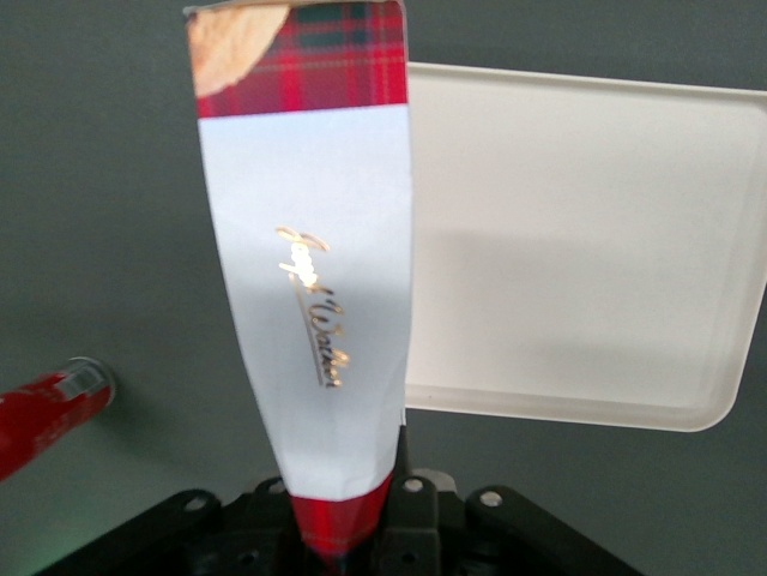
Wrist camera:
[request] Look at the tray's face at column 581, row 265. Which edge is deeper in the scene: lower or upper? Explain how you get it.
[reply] Normal (right, down, forward): x=-0.05, y=0.21, z=-0.98
Result: Lower.
